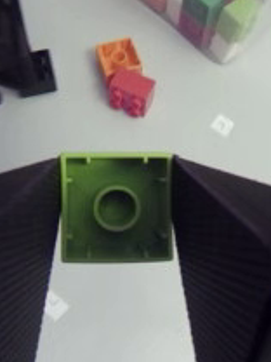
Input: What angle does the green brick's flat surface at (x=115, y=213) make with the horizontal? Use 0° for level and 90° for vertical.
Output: 25°
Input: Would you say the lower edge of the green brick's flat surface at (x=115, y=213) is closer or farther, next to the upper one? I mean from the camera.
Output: farther
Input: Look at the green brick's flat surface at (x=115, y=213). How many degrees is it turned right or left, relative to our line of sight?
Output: right by 4°
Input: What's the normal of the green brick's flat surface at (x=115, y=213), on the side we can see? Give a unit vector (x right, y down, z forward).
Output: [0.12, 0.13, -0.98]
